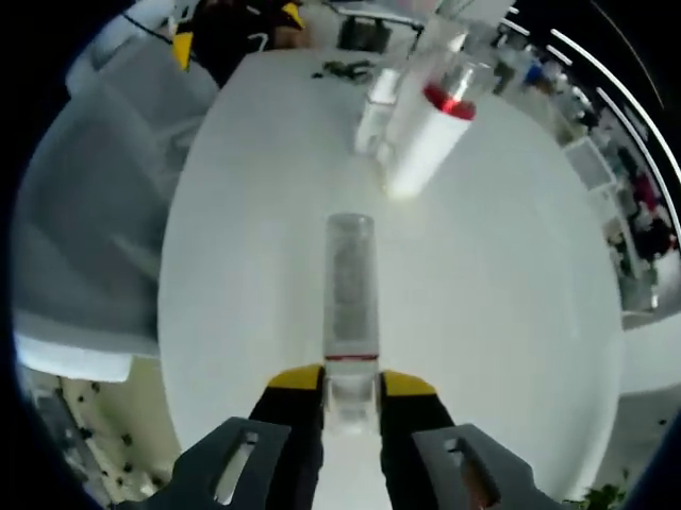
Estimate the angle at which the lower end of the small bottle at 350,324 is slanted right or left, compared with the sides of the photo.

right by 1°

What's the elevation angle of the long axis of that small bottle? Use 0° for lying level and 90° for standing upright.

4°

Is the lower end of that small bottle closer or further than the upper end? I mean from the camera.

closer

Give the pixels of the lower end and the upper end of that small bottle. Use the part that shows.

353,433 and 348,213

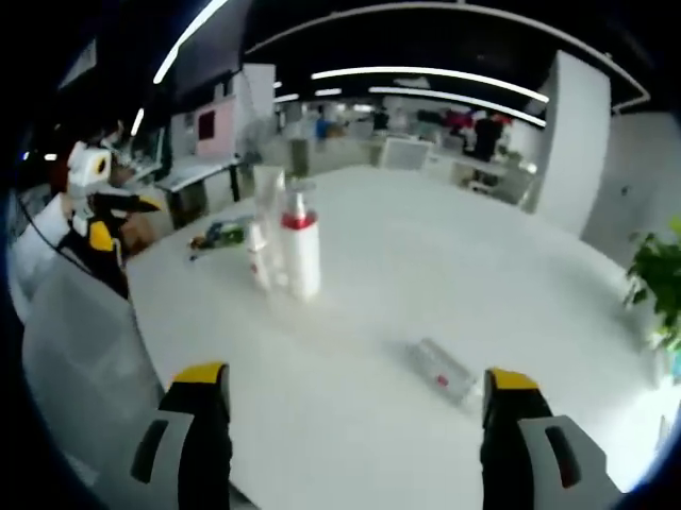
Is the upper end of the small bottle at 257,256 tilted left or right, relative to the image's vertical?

left

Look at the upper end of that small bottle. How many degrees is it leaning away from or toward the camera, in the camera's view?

toward by 27°

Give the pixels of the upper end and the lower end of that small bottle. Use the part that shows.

253,222 and 263,290

